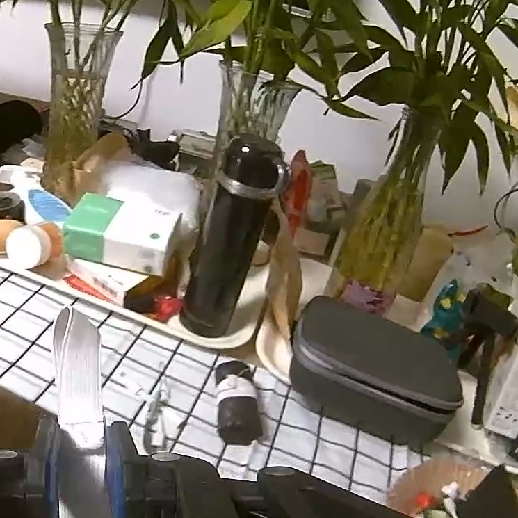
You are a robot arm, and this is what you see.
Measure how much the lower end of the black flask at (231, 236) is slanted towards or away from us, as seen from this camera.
28° away
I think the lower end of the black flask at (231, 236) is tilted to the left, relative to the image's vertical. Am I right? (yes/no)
Yes
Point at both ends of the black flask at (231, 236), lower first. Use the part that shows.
(197, 334) and (261, 137)
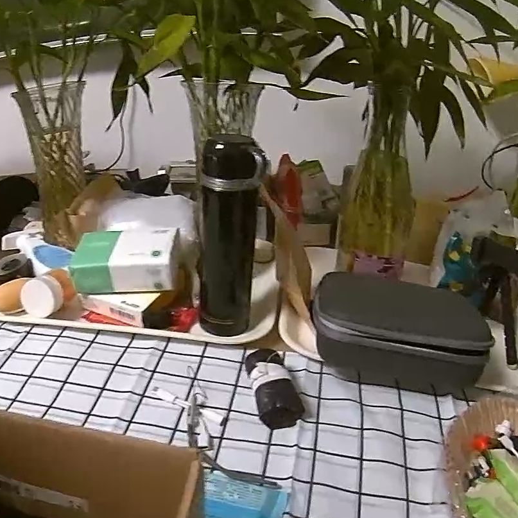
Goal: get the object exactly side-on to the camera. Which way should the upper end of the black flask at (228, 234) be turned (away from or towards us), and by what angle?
Turn it 25° away from us
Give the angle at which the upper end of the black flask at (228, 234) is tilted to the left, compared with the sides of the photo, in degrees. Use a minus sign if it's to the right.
-3
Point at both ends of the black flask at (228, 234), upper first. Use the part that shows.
(233, 134) and (221, 335)
